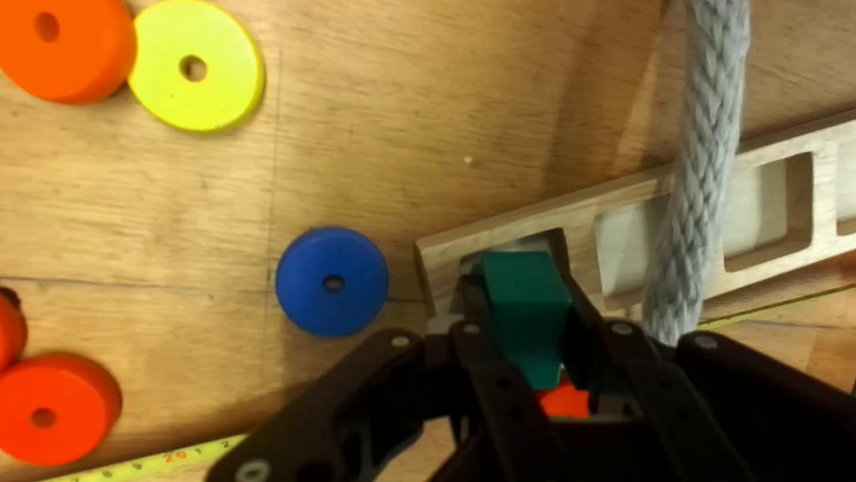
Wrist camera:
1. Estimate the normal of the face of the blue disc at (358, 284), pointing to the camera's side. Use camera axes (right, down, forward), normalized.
x=0.18, y=0.22, z=-0.96
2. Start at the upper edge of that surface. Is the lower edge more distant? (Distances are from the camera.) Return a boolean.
True
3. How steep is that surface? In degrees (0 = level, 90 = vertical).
2°.
